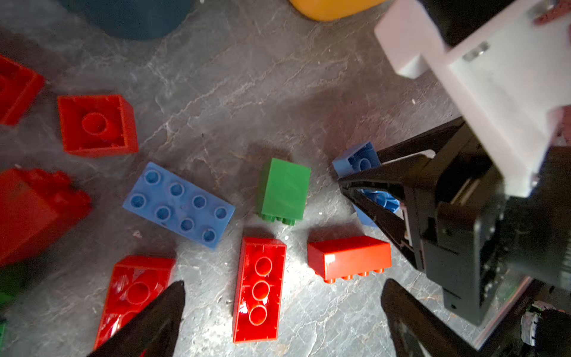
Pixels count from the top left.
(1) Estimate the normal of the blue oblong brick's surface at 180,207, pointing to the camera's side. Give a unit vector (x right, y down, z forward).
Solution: x=0.31, y=-0.08, z=-0.95
